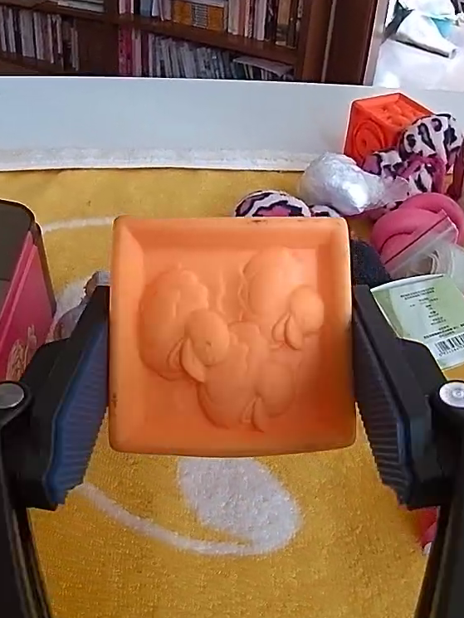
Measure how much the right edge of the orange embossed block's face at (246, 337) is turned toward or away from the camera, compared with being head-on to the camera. 2° away from the camera
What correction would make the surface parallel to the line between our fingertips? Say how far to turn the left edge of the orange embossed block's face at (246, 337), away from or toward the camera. 0°
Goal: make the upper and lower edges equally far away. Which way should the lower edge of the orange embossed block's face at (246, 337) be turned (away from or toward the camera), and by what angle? turn it 5° toward the camera
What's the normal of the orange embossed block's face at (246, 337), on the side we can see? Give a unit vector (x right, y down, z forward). (0.01, 0.02, -1.00)
